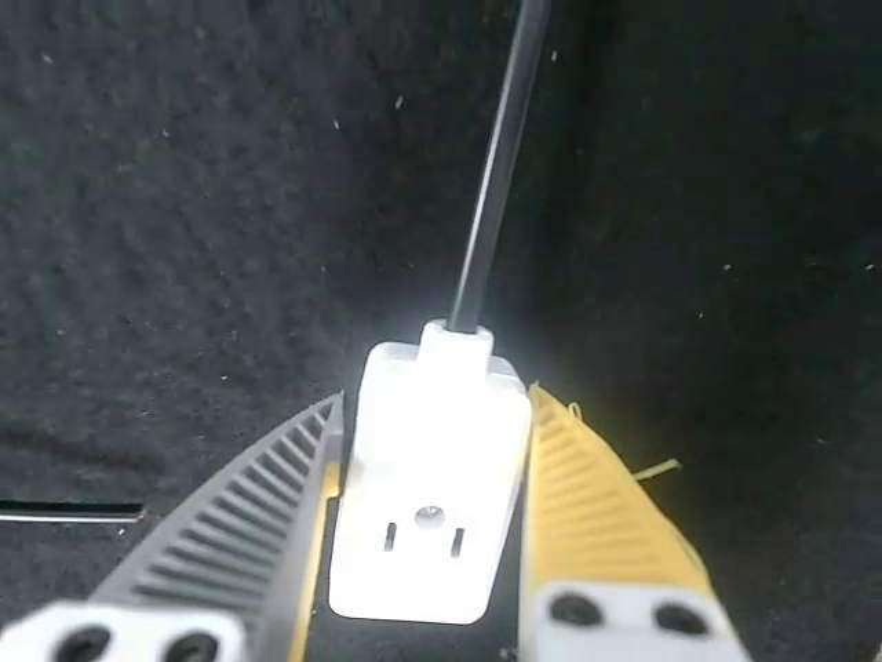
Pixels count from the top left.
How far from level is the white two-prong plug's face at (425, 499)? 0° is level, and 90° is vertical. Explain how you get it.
Normal (right, down, forward): (0.07, 0.32, -0.94)
Up: (0.04, 0.38, -0.92)
Result: 4 degrees
